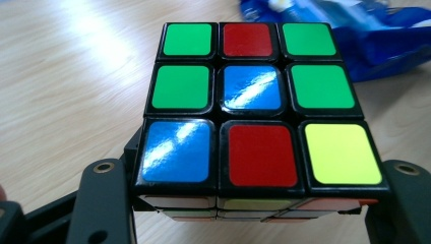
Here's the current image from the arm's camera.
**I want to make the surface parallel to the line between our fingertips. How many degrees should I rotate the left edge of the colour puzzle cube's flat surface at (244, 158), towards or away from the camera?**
Turn it towards the camera by 1°.

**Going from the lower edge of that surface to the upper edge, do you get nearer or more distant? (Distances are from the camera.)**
More distant.

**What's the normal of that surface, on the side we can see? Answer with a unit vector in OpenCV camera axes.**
x=-0.02, y=-0.48, z=-0.88

